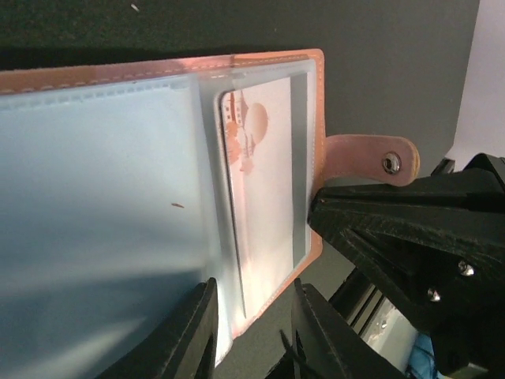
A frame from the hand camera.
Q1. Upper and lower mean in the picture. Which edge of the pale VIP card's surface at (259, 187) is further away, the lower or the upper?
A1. Lower

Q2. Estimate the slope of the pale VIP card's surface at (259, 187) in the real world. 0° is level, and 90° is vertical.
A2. 2°

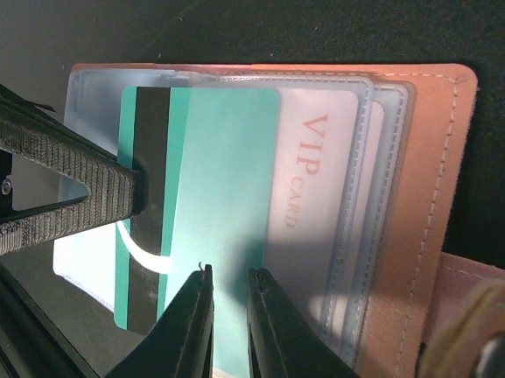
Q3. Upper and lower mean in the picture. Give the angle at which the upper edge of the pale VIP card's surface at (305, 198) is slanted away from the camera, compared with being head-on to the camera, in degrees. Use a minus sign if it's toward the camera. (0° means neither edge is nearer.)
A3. -4

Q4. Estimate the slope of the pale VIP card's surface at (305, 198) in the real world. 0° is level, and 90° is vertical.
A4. 1°

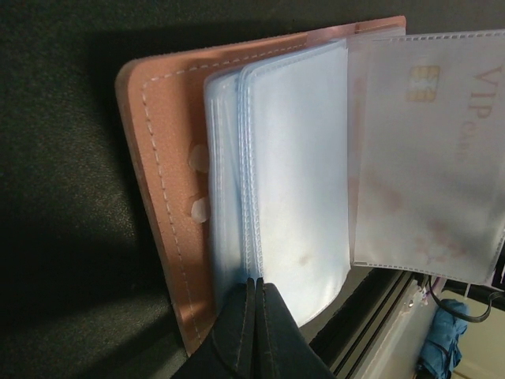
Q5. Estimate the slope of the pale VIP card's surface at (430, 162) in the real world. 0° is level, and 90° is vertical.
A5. 68°

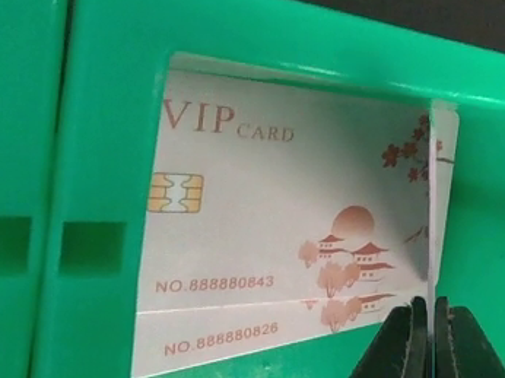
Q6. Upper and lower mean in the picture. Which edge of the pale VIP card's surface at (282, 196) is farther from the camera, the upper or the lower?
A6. Lower

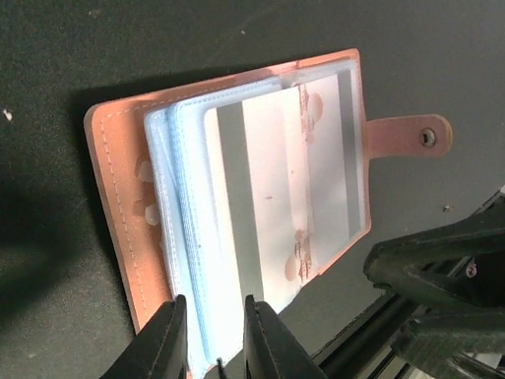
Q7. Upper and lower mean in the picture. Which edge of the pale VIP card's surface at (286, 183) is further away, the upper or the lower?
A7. Lower

